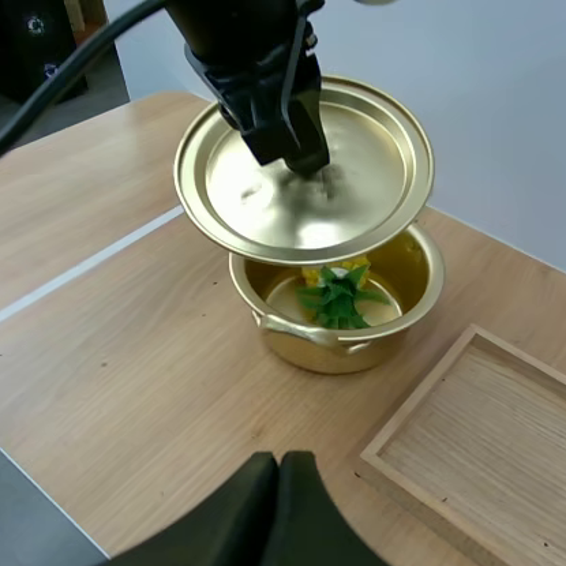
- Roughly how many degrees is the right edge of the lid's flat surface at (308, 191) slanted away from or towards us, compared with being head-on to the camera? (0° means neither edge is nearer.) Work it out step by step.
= Normal (right, down, forward): x=-0.05, y=-0.51, z=-0.86
Result: 0°
